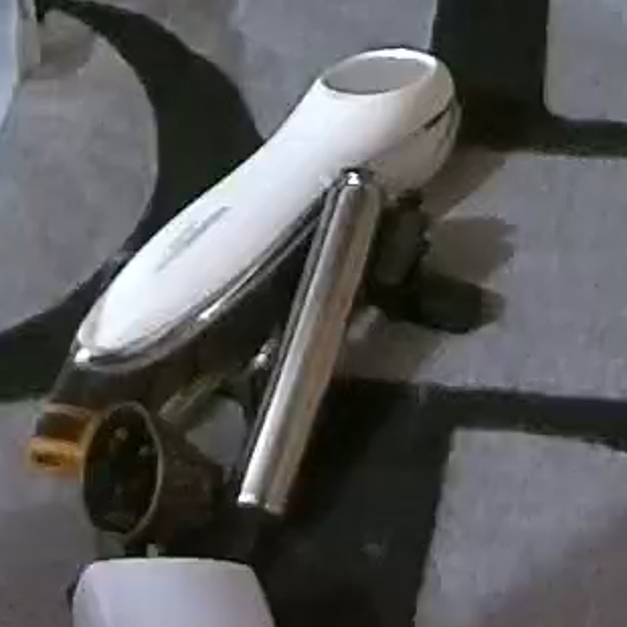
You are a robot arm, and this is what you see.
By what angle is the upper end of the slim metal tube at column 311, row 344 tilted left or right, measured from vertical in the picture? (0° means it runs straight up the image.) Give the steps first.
Ends: upper column 365, row 172; lower column 255, row 514
Result: 18° right

